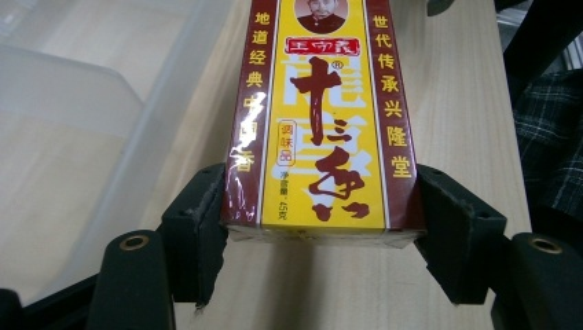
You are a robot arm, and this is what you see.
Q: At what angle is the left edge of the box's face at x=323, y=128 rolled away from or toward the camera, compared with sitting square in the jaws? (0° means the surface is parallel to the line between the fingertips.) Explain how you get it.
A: Normal (right, down, forward): (-0.02, -0.41, -0.91)
Line between the fingertips: (1.00, 0.01, 0.00)
Result: Away by 1°.
